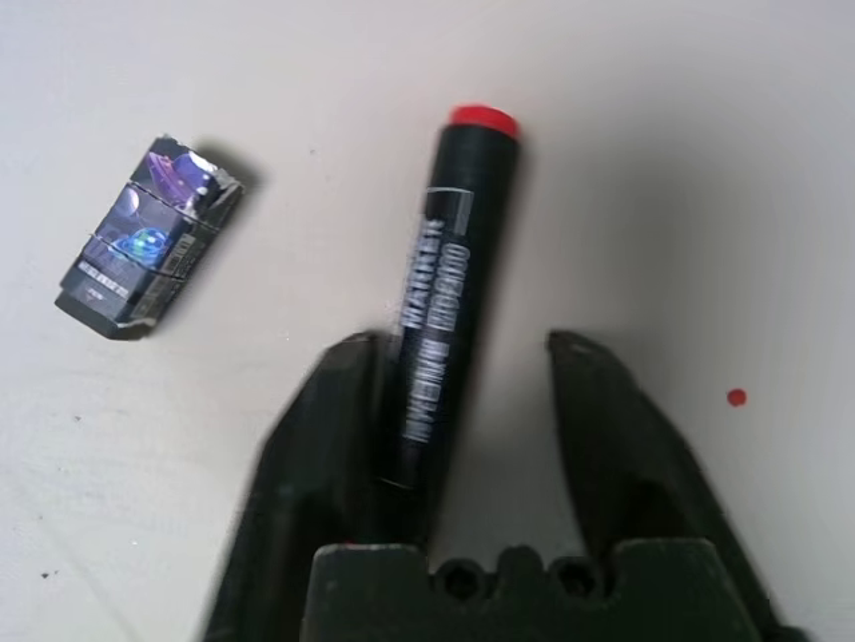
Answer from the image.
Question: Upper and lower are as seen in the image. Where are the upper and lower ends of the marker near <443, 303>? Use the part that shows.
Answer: <485, 106> and <401, 496>

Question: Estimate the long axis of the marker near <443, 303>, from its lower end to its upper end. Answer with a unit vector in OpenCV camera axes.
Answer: (0.21, -0.98, 0.06)

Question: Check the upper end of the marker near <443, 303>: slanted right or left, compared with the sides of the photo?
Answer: Right

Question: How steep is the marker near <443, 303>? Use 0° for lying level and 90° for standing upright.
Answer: 3°

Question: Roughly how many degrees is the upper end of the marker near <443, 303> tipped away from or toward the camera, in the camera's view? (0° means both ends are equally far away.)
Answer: Away from the camera by 7°

